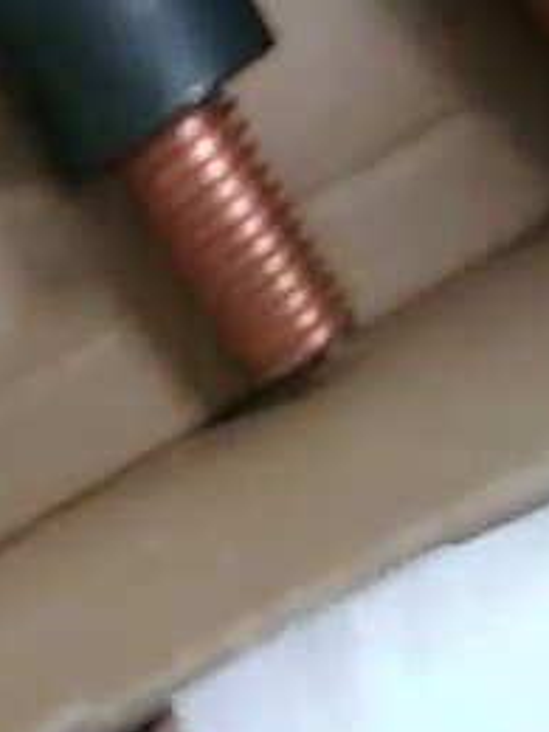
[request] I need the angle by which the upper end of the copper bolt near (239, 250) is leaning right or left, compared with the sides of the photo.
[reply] left by 30°
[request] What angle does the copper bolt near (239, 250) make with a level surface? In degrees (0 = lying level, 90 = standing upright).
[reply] 1°
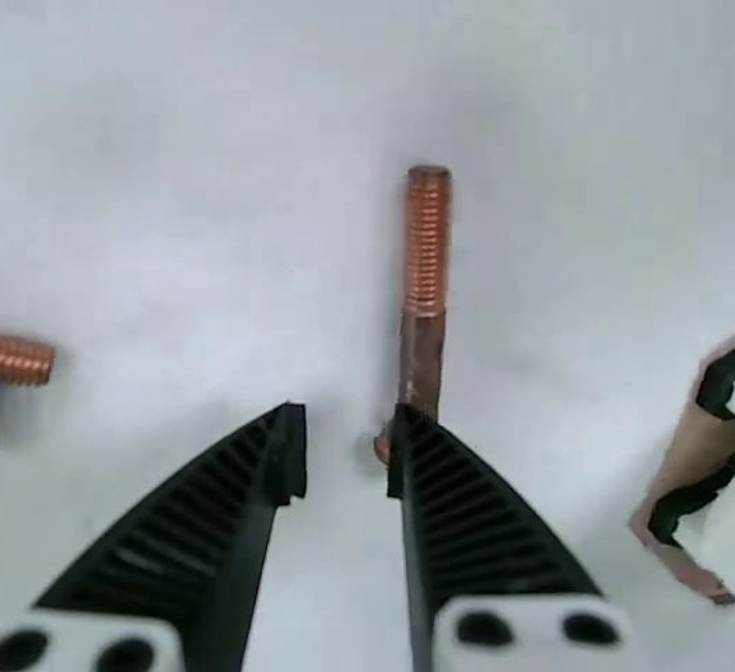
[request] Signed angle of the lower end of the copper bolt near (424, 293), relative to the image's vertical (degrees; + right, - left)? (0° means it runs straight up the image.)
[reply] -3
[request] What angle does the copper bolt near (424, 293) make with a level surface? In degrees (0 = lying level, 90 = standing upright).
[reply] 3°
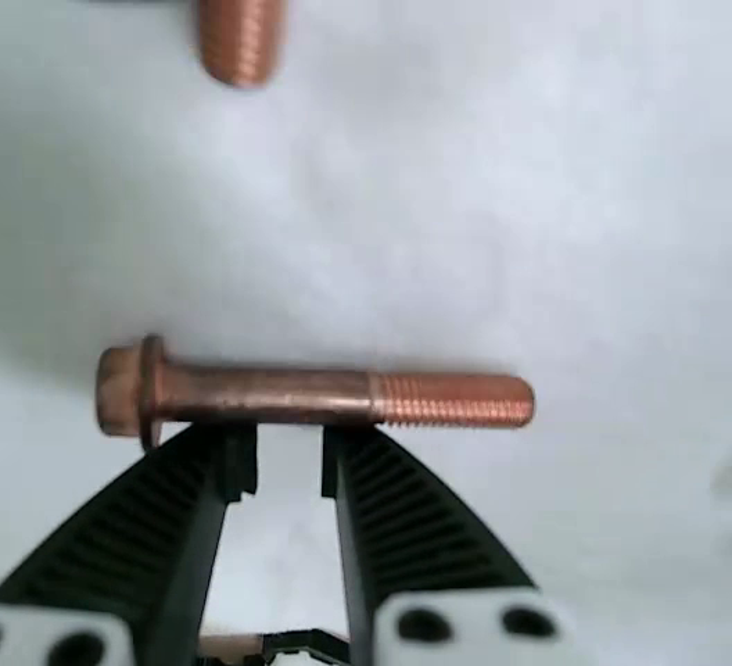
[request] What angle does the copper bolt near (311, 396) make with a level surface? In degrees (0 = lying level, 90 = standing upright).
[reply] 4°
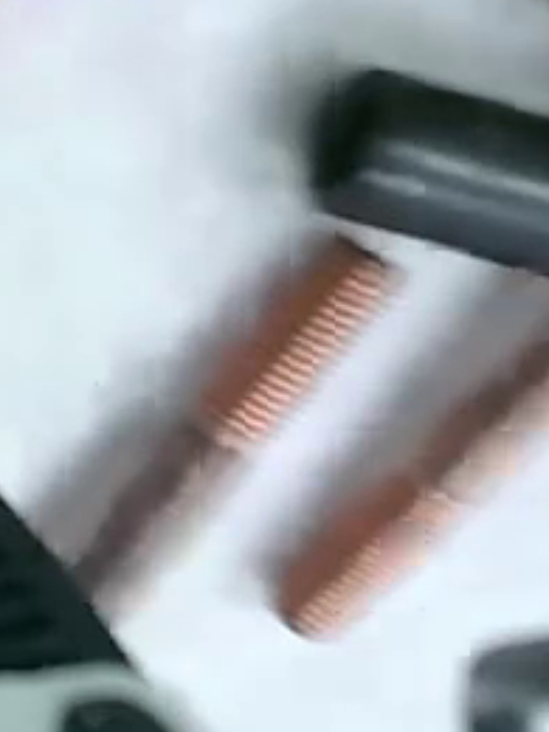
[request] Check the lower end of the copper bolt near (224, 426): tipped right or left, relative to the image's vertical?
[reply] left
